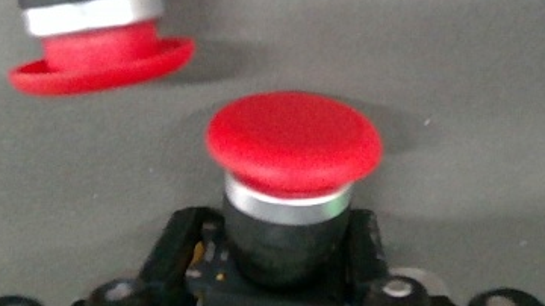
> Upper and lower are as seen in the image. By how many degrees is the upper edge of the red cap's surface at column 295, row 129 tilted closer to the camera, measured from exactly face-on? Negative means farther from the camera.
-60
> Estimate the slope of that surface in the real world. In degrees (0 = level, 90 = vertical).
82 degrees
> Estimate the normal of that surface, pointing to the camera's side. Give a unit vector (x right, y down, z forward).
(0.03, -0.85, -0.53)
